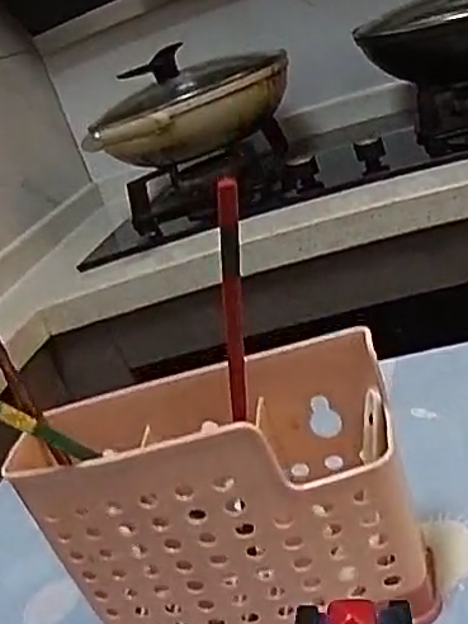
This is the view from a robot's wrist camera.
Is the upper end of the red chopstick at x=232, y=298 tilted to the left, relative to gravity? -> No
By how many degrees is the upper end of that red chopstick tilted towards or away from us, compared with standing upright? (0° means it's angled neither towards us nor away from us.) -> Towards by 6 degrees
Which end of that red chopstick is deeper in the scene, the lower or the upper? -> Lower
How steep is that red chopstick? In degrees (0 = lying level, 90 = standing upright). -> 73 degrees
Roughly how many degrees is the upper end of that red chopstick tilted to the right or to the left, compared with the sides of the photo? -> Left by 3 degrees
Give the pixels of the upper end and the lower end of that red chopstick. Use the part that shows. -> x=226, y=176 and x=239, y=420
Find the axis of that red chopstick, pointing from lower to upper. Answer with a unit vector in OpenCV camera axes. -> [-0.05, -0.91, -0.41]
